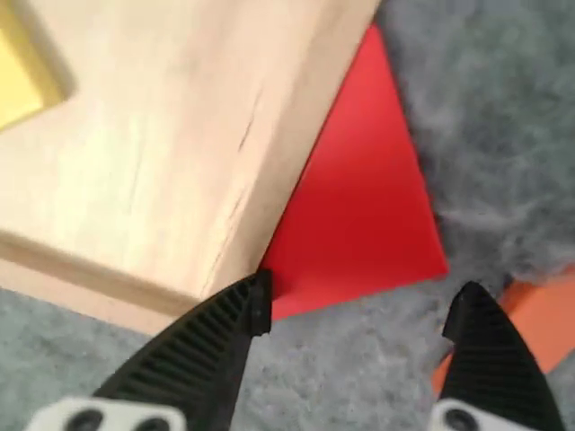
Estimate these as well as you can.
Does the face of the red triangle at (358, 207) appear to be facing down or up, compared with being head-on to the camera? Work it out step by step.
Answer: Normal (right, down, forward): (-0.08, 0.40, -0.91)
Result: down
